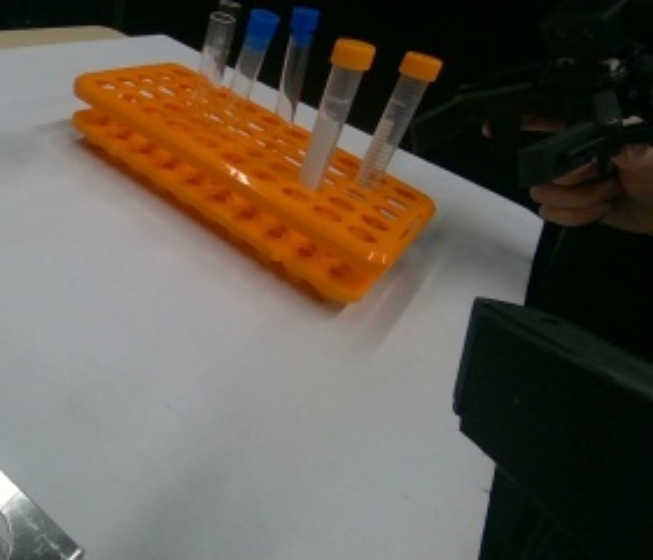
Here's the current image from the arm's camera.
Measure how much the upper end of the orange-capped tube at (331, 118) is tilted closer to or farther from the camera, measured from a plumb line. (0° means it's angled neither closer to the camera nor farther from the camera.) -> 0 degrees
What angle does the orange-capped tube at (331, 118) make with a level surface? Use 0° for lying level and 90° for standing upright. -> 83 degrees
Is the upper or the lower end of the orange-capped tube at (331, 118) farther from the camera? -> the lower end
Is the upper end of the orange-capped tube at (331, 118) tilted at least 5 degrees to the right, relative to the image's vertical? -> yes
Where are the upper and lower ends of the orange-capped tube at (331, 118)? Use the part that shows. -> (357, 41) and (308, 187)
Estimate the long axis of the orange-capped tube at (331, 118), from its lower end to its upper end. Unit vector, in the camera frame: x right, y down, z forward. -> [0.32, -0.79, -0.52]
